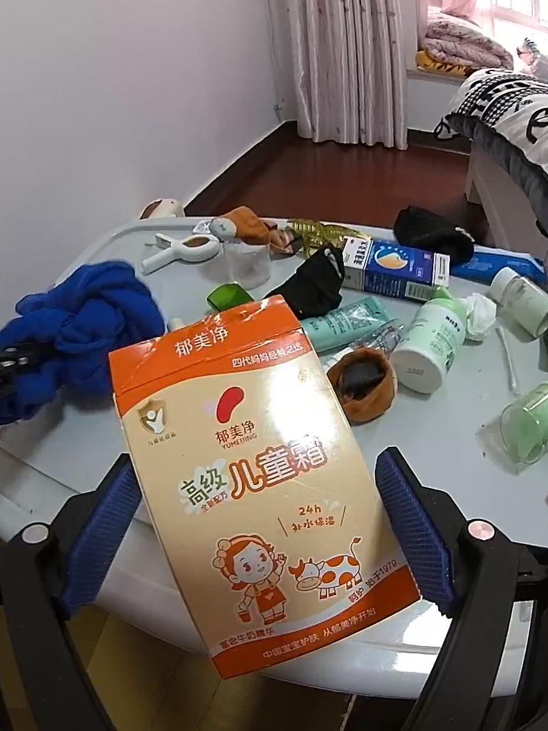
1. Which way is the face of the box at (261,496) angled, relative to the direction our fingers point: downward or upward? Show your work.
Normal (right, down, forward): x=0.02, y=-0.38, z=-0.93
Fingers: x=-0.04, y=-0.26, z=0.96
Result: up
